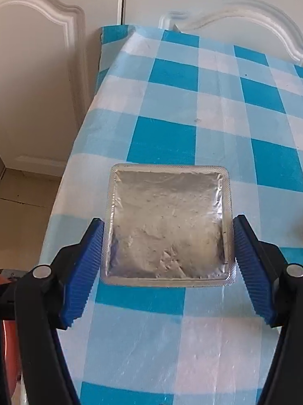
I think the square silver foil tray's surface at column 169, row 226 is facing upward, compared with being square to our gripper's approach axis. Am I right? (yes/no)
Yes.
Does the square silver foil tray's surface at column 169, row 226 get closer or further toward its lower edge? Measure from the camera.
Closer.
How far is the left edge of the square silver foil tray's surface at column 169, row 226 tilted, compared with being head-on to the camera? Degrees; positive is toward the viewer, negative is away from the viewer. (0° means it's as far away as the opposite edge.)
-1
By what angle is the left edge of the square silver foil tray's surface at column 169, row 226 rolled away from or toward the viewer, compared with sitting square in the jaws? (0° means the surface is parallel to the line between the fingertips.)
2° away from the viewer.
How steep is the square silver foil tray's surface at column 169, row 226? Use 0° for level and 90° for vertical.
14°.
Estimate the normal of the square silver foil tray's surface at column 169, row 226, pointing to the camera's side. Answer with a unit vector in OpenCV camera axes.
[-0.09, -0.32, -0.94]
